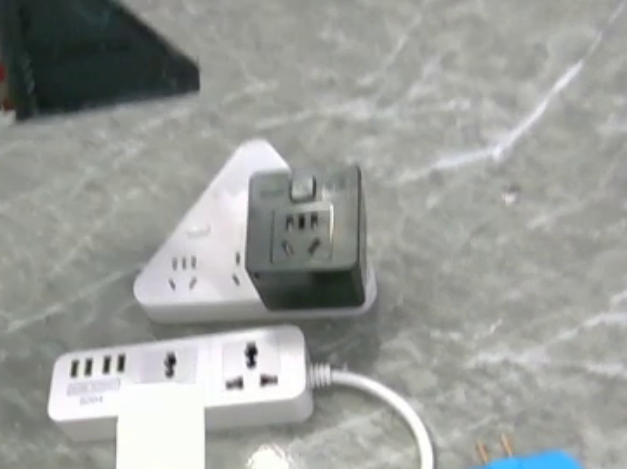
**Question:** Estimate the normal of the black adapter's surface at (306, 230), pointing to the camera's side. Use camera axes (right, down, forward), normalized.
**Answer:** [-0.13, -0.44, -0.89]

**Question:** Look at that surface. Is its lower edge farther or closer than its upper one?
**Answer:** closer

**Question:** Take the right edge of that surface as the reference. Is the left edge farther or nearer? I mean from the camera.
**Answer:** farther

